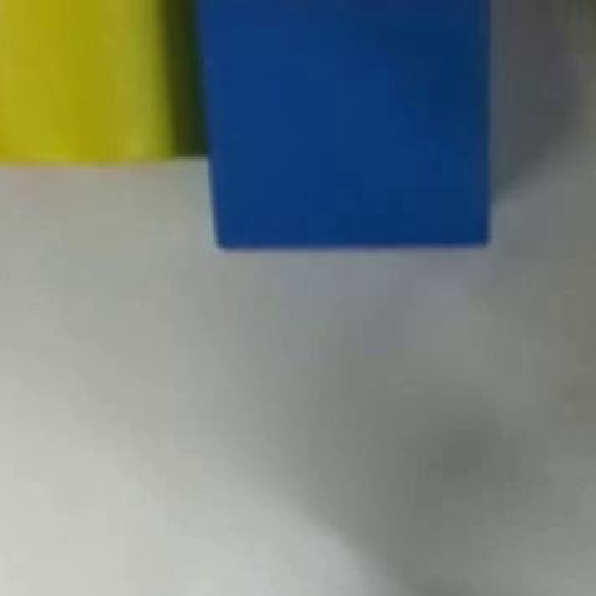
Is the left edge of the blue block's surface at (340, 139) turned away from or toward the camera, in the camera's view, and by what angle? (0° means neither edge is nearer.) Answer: Away by 4°
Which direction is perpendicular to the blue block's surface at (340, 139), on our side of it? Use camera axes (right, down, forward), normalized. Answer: [-0.10, 0.19, -0.98]
